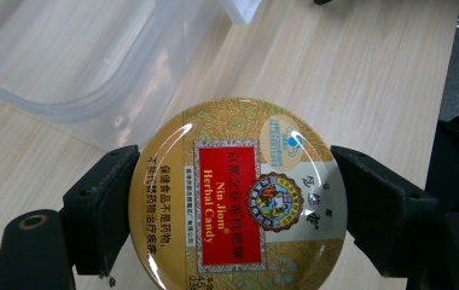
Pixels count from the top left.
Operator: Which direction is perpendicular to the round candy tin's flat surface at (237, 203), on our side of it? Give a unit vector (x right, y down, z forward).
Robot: [0.10, -0.16, -0.98]
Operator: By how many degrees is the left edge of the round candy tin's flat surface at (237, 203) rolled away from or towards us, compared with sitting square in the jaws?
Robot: 2° towards us
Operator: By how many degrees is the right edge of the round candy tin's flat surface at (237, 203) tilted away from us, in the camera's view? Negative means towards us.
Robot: 8
